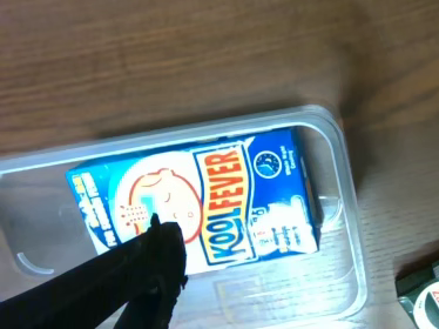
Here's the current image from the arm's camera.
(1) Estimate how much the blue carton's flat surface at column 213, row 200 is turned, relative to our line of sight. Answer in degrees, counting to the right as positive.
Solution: -21
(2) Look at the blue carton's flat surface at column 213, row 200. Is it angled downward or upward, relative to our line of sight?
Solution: Down.
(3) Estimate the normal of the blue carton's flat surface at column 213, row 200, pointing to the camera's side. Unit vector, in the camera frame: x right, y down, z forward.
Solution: x=-0.33, y=0.28, z=-0.90
